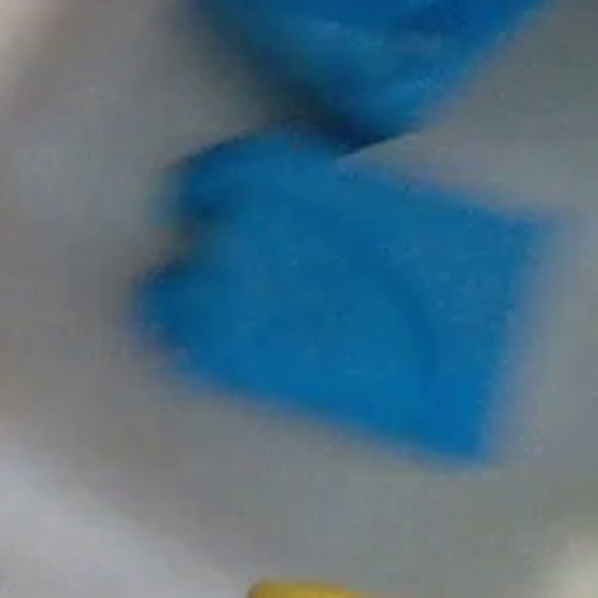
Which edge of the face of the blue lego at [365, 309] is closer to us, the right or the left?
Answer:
Left.
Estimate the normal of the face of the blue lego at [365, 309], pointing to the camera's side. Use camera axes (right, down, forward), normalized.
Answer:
(0.16, 0.05, -0.99)
